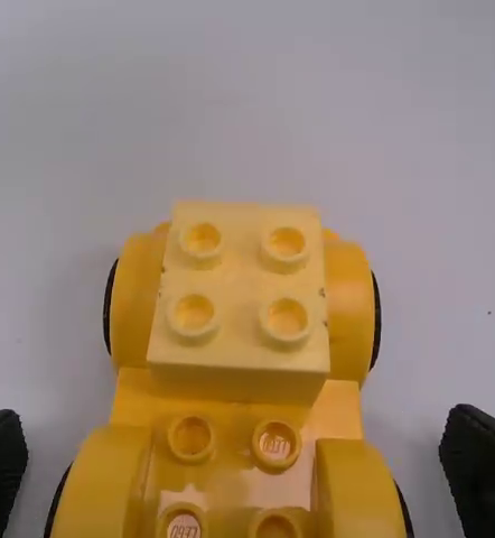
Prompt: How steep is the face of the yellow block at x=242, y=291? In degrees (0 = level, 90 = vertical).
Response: 3 deg

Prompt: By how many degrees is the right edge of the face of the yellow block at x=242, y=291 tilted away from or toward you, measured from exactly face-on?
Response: Away from me by 2 deg

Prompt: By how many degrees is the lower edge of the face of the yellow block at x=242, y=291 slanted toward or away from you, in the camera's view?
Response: Toward me by 28 deg

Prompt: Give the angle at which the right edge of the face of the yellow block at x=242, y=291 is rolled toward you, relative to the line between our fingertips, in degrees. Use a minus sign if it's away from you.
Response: -1

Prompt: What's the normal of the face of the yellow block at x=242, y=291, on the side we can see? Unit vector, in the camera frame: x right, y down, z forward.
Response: [0.03, -0.52, -0.86]

